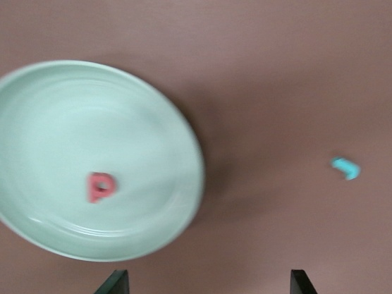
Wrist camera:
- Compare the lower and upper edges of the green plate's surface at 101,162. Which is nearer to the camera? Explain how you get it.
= Normal (right, down, forward): (-0.01, 0.29, -0.96)
Result: Upper.
